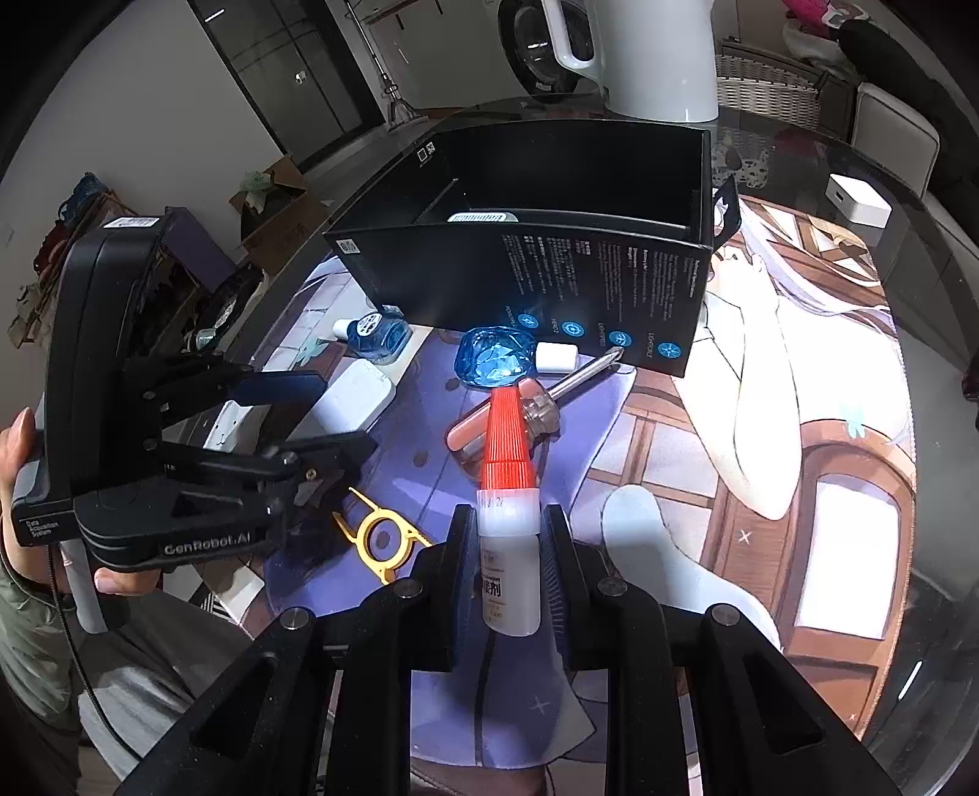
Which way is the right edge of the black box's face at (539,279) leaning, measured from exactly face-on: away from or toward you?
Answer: Toward
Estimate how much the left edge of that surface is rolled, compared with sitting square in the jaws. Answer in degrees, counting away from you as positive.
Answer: 22
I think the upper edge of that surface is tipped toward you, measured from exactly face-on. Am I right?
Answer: Yes
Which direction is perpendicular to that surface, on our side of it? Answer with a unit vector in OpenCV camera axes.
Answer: x=-0.40, y=0.84, z=-0.37
